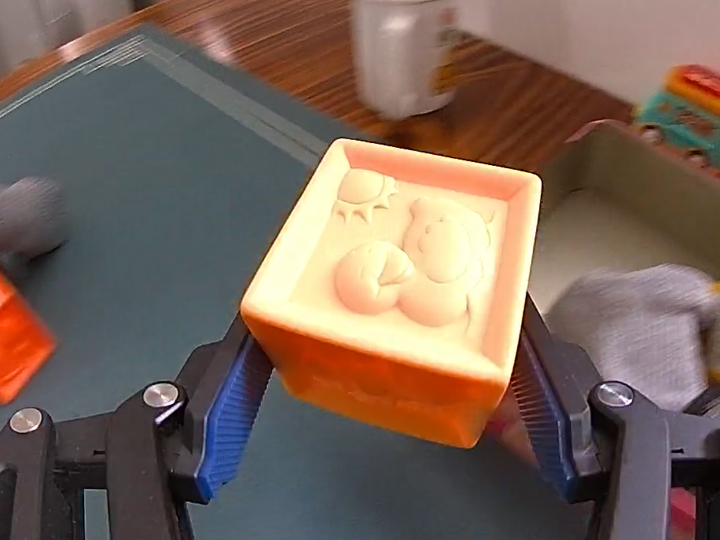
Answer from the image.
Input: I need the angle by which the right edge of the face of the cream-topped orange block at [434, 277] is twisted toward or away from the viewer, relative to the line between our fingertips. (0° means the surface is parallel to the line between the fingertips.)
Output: Toward by 1°.
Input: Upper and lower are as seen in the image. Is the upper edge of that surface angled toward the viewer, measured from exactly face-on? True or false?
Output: False.
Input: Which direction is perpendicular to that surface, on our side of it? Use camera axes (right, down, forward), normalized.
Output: (-0.05, -0.54, -0.84)
